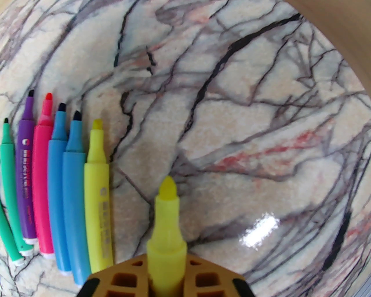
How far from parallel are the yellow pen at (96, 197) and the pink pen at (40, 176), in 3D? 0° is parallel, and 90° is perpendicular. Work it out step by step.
Ends: lower (103, 273); upper (99, 119)
Axis, upper to lower (right, down, forward): [0.00, 1.00, -0.10]
Other ends: upper (48, 93); lower (48, 258)
Other axis, lower to upper: [0.03, -1.00, 0.09]
Result: 1°.
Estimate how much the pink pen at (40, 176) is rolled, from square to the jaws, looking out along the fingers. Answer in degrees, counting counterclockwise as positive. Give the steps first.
Ends: upper (48, 93); lower (48, 258)
Axis, lower to upper (right, down, forward): [0.03, -1.00, 0.09]
Fingers: [-0.08, -0.45, 0.89]
Result: -3
